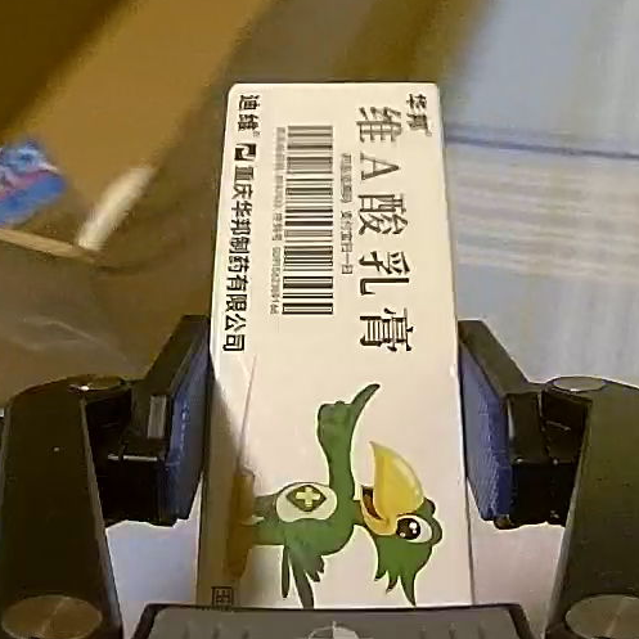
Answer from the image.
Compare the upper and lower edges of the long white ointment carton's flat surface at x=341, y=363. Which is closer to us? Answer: lower
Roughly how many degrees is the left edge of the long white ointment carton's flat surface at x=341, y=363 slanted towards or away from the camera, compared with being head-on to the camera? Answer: 0°
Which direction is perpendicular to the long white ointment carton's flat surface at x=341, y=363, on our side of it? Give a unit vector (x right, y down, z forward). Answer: x=-0.02, y=-0.44, z=-0.90
